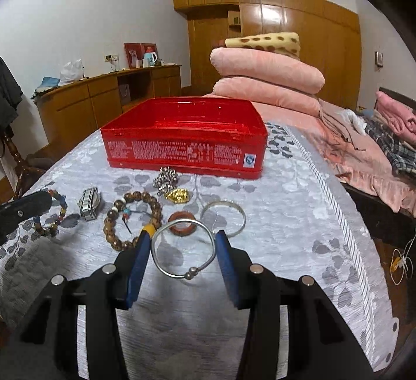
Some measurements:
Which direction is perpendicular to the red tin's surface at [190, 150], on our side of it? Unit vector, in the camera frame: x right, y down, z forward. (-0.12, 0.62, -0.77)
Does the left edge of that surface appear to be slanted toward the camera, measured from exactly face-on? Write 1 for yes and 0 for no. 0
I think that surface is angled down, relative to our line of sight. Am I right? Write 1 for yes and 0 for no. 1
